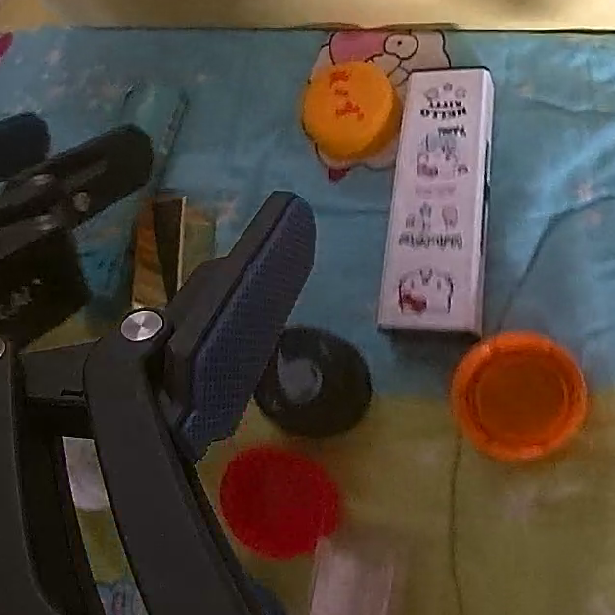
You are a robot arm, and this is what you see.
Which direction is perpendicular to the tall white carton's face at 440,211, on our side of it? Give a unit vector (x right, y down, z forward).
(-0.41, -0.23, -0.88)
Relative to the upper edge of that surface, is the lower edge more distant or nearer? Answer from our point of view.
Nearer
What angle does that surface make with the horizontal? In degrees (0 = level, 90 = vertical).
2 deg
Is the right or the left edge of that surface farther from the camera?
Left
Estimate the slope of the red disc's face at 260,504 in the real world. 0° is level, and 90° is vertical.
5 deg
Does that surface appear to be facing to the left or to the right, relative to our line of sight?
Left
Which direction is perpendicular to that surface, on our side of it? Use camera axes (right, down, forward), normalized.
(-0.34, -0.15, -0.93)
